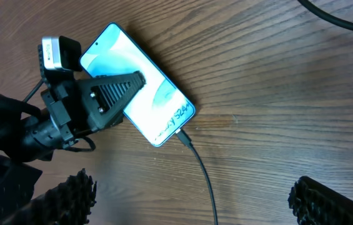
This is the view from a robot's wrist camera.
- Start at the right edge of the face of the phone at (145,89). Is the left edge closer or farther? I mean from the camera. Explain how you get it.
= Normal (right, down, forward): (-0.28, 0.19, -0.94)
Result: Farther.
